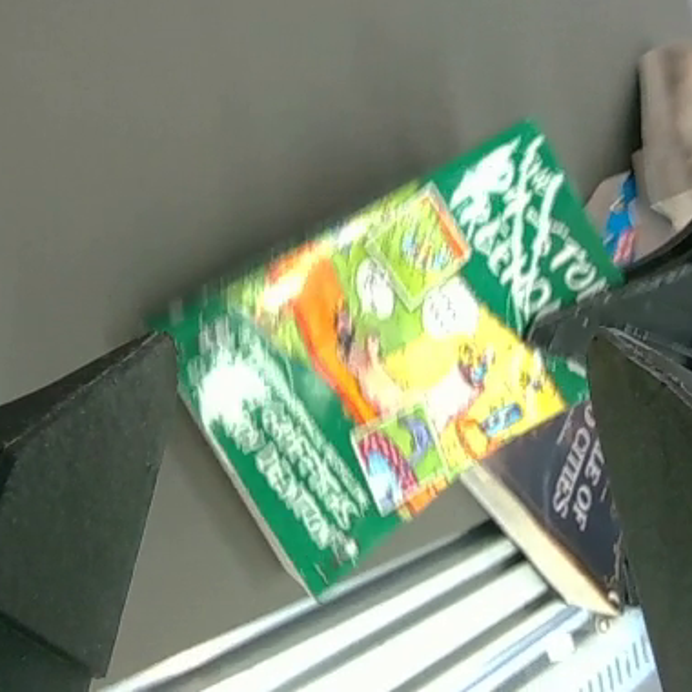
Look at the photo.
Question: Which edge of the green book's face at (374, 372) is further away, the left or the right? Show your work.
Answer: Normal (right, down, forward): [0.26, 0.11, -0.96]
Result: the right edge

